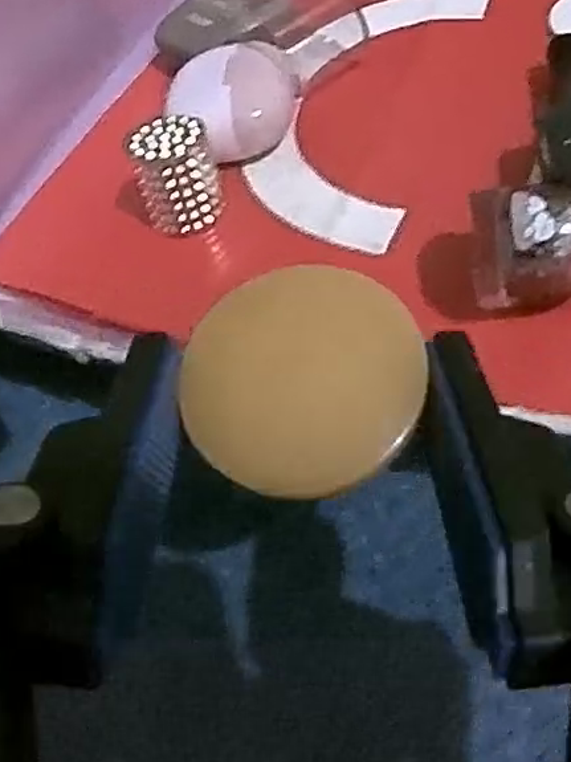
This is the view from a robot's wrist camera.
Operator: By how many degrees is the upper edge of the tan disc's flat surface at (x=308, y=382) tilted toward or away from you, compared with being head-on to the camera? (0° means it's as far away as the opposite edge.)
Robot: 21° away.
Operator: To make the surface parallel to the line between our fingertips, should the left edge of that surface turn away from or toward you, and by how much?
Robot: Turn it 12° toward me.
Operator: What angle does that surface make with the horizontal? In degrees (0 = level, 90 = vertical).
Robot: 11°.
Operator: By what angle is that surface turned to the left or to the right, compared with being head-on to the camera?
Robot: 12° left.
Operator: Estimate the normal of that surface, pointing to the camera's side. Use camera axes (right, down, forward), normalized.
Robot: x=-0.21, y=-0.36, z=-0.91
